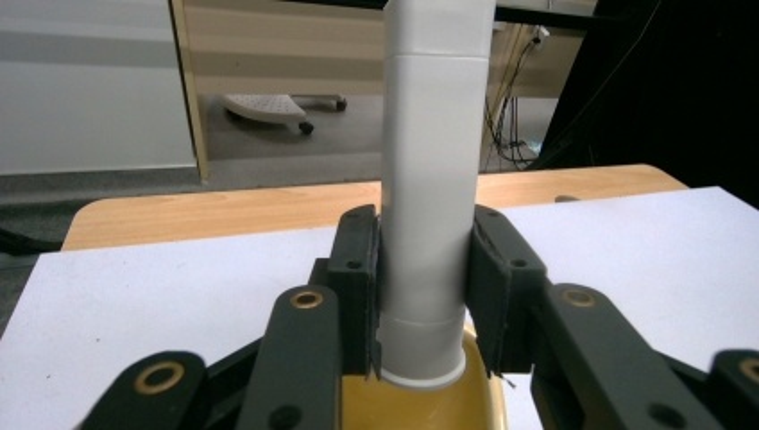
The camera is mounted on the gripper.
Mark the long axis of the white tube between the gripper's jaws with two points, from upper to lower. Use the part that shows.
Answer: <442, 0> and <416, 388>
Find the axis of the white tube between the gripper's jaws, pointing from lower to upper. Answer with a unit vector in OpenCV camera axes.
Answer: x=0.03, y=-0.96, z=-0.28
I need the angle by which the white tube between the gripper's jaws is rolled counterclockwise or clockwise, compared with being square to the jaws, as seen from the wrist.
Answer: 2° clockwise
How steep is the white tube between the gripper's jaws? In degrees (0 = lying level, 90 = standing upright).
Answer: 67°
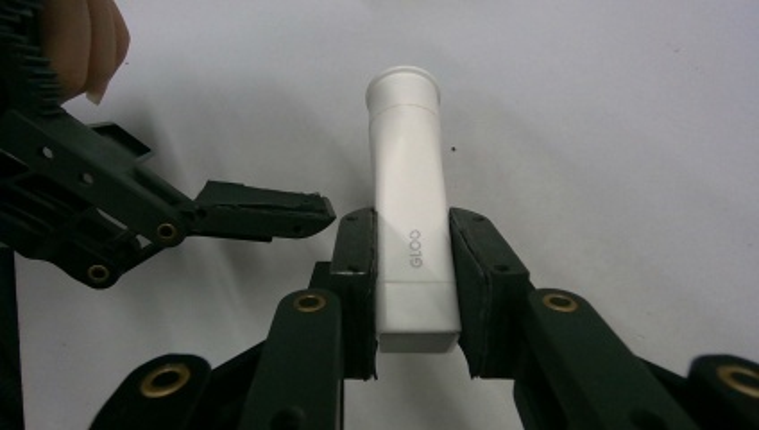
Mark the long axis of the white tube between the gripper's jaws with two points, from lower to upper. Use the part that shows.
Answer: <418, 352> and <402, 66>
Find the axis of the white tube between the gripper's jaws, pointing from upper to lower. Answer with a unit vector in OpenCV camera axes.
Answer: x=0.01, y=0.85, z=-0.52
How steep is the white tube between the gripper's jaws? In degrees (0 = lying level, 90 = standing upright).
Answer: 1°
